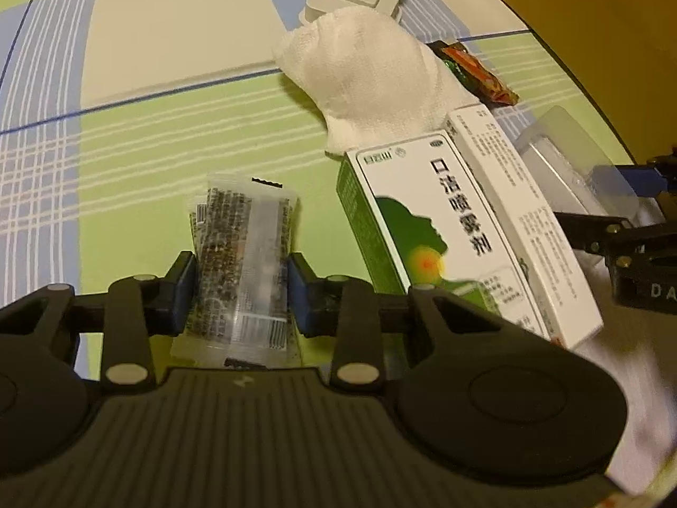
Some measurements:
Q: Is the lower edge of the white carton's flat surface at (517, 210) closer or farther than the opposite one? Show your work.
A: Normal (right, down, forward): [0.14, -0.38, -0.92]
Result: Closer.
